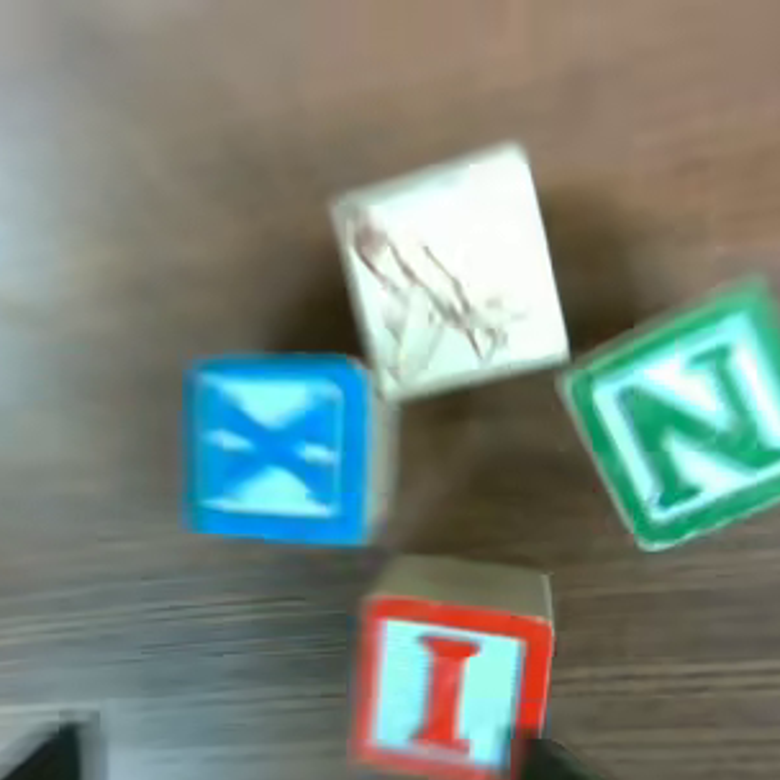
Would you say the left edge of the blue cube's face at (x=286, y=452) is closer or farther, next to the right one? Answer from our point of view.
Farther
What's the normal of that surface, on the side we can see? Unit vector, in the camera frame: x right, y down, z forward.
[-0.16, 0.04, -0.99]
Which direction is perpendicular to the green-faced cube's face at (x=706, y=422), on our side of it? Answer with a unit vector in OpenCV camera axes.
[-0.17, 0.04, -0.98]
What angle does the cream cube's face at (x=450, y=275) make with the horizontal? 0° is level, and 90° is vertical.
2°
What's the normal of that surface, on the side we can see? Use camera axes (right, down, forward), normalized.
[-0.16, 0.07, -0.98]
